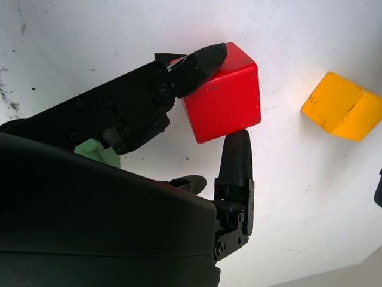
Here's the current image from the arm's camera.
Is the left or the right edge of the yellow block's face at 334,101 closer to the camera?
right

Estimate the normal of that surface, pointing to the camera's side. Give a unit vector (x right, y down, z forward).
(-0.90, -0.12, -0.42)

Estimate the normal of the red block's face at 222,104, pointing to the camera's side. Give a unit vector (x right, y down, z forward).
(0.23, 0.59, -0.77)

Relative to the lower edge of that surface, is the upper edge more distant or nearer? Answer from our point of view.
nearer

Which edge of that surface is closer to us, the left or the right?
left

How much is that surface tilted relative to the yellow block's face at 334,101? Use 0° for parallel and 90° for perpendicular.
87 degrees

